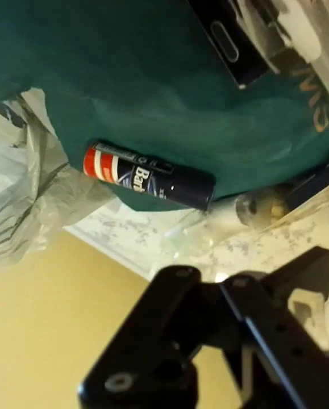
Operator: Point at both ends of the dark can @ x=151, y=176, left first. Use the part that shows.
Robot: x=85, y=155 and x=213, y=196
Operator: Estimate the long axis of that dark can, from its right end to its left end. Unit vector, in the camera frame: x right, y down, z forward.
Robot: (-0.94, -0.30, 0.14)
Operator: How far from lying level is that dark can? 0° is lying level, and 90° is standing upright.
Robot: 1°.
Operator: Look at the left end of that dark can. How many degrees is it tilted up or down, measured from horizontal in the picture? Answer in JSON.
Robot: {"direction": "up", "degrees": 18}
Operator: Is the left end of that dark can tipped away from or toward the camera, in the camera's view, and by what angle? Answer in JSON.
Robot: {"direction": "away", "degrees": 11}
